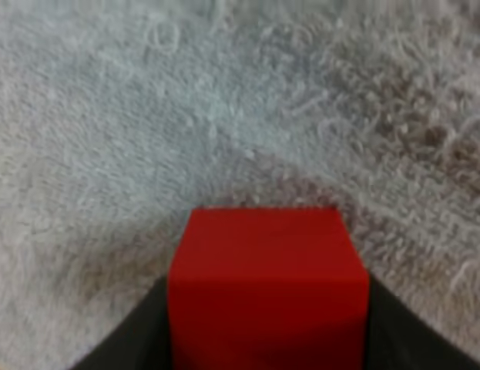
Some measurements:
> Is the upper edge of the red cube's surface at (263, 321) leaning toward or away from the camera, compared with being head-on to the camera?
Toward the camera.
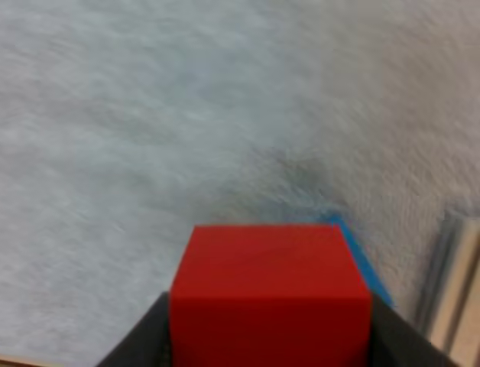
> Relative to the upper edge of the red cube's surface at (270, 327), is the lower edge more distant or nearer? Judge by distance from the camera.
More distant.
